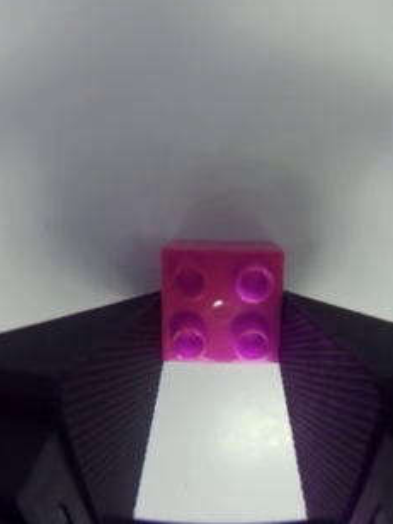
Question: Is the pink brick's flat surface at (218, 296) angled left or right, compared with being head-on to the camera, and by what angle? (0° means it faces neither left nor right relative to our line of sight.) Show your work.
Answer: Normal (right, down, forward): [-0.09, 0.17, -0.98]
Result: 2° left.

